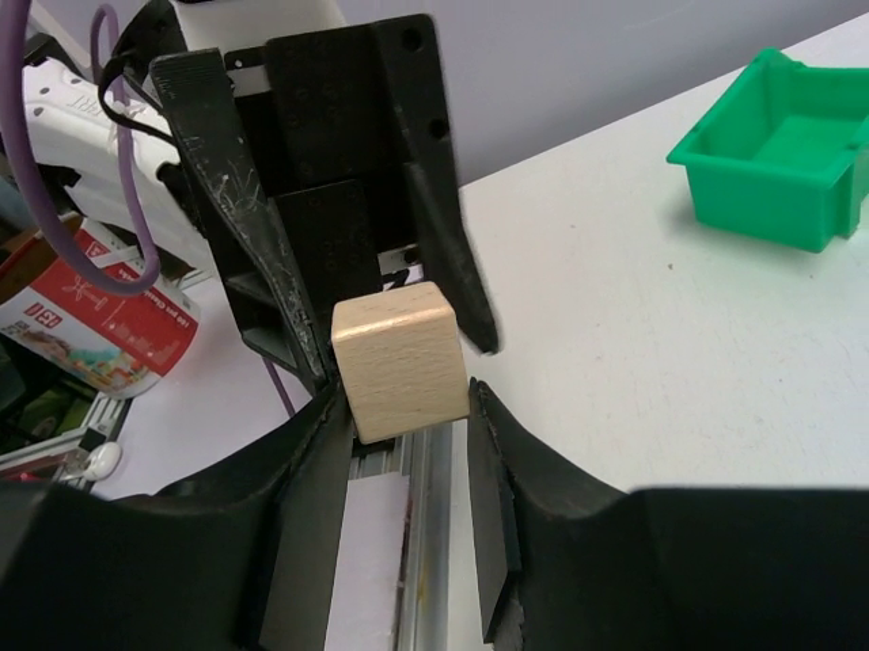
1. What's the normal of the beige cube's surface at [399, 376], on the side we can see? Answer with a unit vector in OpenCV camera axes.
[0.19, 0.35, -0.92]
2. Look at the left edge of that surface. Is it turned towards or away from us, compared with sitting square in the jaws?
Towards
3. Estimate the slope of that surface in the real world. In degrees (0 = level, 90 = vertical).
73 degrees
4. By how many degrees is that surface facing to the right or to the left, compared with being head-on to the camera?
8 degrees right
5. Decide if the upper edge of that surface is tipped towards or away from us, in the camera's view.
Towards
